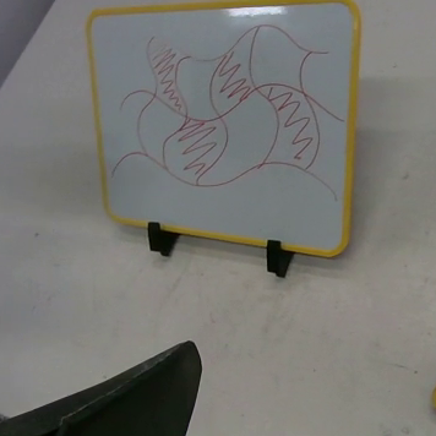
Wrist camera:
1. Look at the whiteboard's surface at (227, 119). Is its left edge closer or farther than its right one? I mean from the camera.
farther
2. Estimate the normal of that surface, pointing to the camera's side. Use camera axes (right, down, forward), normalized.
x=-0.61, y=0.14, z=-0.78
